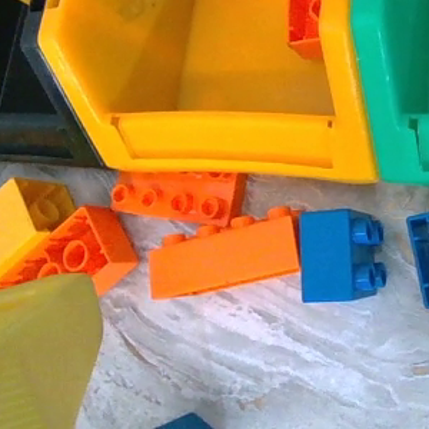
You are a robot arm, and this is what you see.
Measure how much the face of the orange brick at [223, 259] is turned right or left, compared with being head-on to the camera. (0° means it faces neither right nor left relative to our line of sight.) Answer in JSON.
{"direction": "left", "degrees": 30}

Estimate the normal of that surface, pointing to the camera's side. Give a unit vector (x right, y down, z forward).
(-0.51, -0.05, -0.86)

